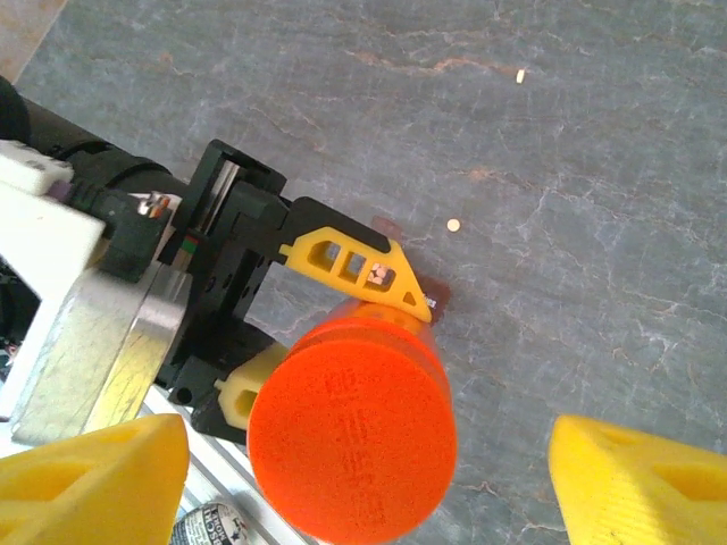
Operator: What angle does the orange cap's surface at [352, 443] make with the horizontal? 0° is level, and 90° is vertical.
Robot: 11 degrees
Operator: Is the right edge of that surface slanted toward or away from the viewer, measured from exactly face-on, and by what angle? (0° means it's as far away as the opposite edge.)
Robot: toward by 7 degrees
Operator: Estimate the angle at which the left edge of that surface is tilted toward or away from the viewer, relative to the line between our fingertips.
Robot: away by 5 degrees
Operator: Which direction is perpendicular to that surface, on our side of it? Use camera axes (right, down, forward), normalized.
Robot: [-0.09, 0.04, -1.00]
